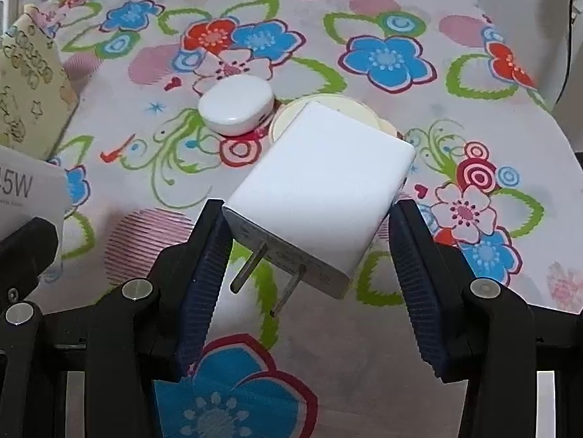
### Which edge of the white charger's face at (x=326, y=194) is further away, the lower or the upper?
Upper.

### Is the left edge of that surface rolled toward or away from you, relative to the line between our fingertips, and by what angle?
0°.

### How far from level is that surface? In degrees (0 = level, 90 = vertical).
10°.

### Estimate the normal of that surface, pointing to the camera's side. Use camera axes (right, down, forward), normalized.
[-0.03, -0.41, -0.91]

